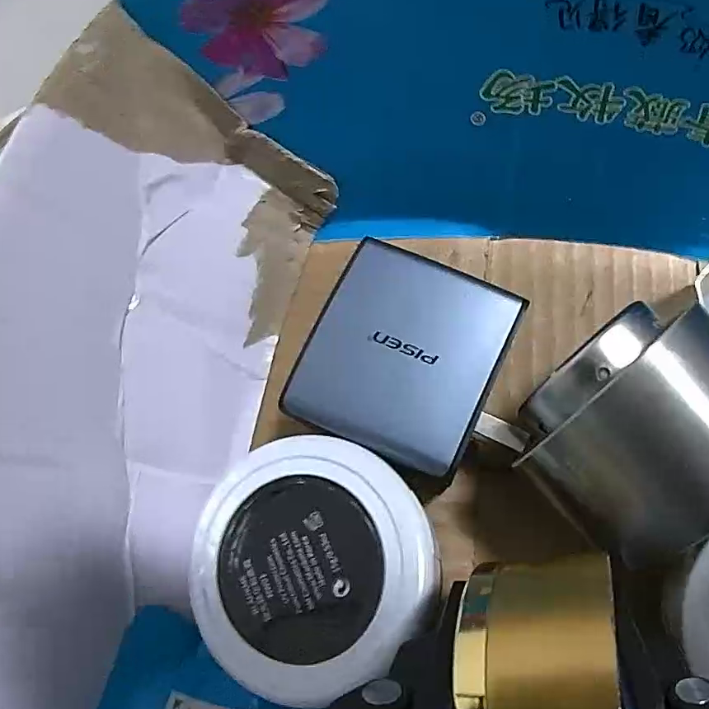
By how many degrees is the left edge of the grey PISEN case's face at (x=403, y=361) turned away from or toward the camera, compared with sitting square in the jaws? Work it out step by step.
Normal (right, down, forward): x=-0.17, y=-0.31, z=-0.94
Line between the fingertips: x=0.94, y=-0.03, z=-0.33
Result: toward by 9 degrees

